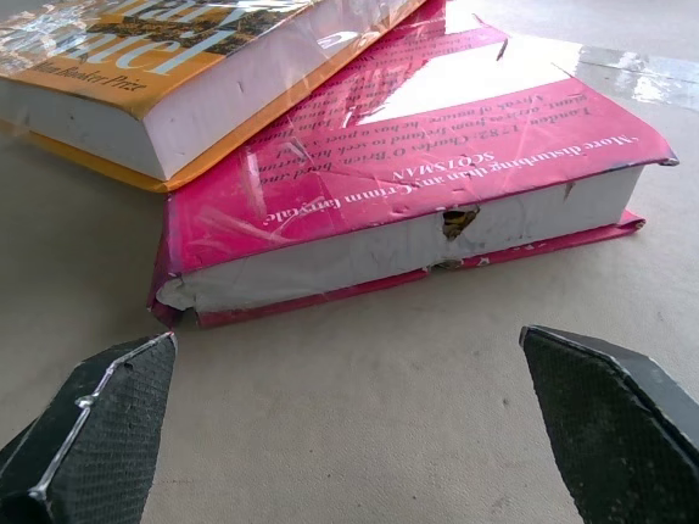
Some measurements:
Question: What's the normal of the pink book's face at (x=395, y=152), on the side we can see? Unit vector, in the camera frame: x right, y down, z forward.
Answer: [-0.05, -0.71, -0.71]

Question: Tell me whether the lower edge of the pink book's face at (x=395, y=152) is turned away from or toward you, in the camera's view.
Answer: Toward me

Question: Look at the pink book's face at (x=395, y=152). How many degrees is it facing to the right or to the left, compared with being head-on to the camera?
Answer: 0°

